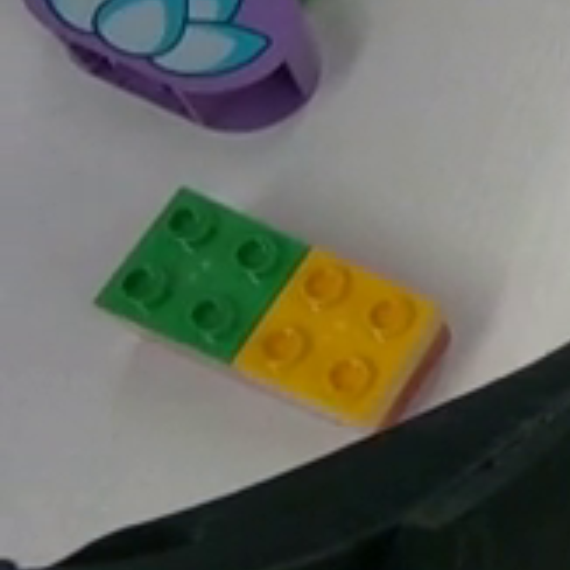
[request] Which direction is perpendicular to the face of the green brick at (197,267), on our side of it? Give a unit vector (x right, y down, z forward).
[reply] (-0.19, -0.25, -0.95)
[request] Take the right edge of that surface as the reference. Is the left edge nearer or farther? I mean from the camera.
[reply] farther
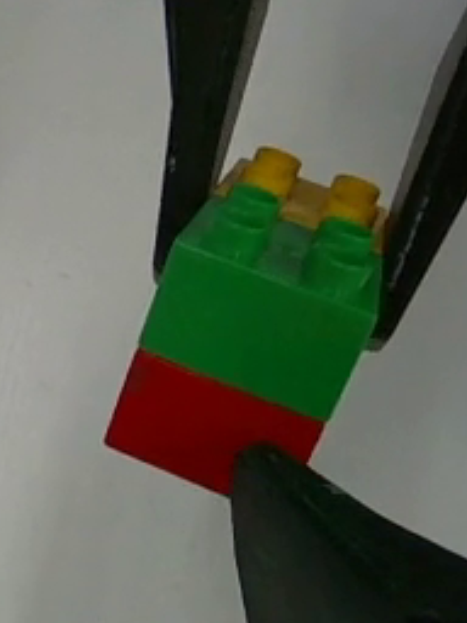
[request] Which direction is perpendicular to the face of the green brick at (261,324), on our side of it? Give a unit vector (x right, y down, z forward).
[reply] (-0.11, 0.31, -0.94)
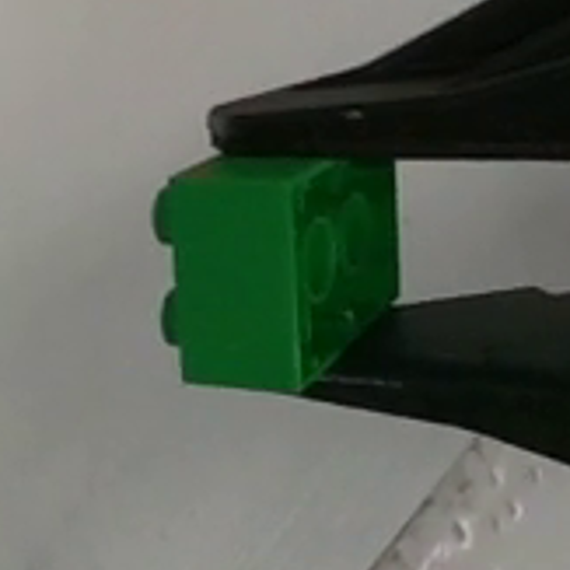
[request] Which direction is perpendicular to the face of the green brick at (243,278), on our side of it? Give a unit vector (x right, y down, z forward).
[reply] (-0.37, 0.26, -0.89)
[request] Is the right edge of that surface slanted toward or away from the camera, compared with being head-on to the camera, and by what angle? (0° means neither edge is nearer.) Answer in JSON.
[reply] {"direction": "toward", "degrees": 25}
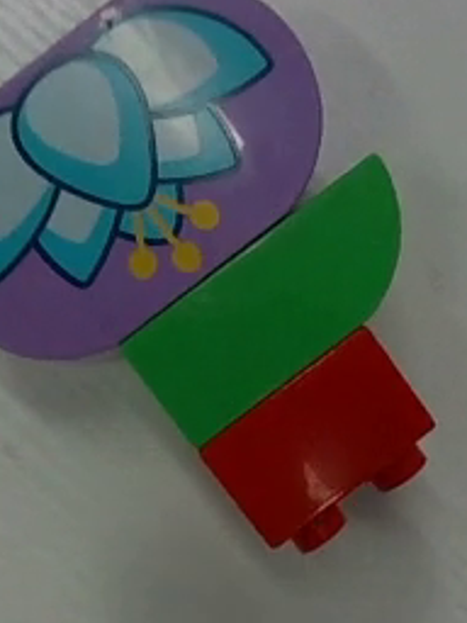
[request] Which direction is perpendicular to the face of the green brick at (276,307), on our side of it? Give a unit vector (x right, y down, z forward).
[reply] (0.04, -0.07, -1.00)
